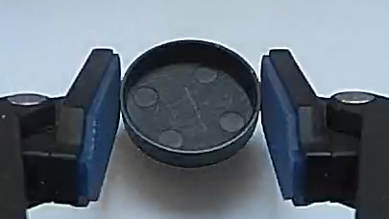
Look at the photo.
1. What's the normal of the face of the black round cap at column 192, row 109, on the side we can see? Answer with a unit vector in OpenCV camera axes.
(0.01, -0.39, -0.92)
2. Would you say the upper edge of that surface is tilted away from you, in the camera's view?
Yep
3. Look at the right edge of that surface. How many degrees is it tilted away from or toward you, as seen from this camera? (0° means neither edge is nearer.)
1° away from me
